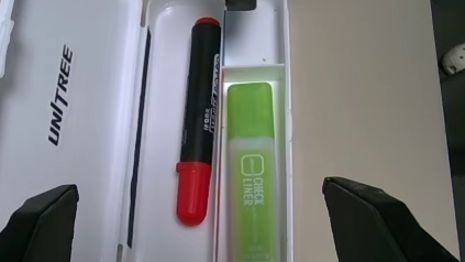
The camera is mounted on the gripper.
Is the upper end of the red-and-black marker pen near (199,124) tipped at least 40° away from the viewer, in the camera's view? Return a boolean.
false

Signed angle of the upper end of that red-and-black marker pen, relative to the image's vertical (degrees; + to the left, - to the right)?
-5

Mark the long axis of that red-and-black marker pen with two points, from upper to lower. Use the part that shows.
(208,17) and (190,225)

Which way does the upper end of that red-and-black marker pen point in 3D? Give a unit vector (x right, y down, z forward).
x=0.05, y=-0.92, z=0.39

